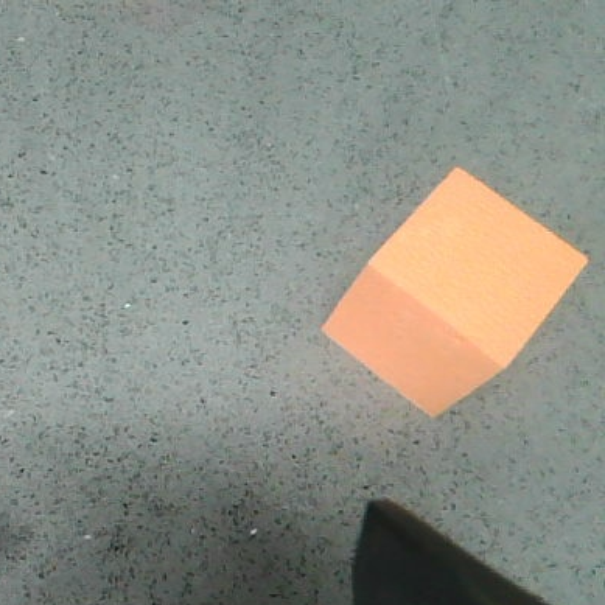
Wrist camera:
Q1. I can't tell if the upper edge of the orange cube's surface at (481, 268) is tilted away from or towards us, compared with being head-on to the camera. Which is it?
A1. Away.

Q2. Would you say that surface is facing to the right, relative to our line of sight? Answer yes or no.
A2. Yes.

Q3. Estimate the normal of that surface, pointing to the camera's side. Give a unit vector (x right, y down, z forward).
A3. x=0.26, y=-0.43, z=-0.87

